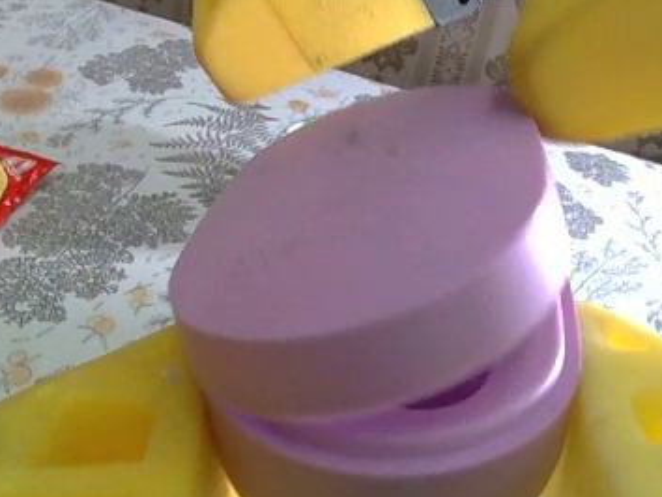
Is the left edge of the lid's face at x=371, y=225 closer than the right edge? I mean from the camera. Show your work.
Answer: Normal (right, down, forward): [-0.29, -0.81, -0.51]
Result: no
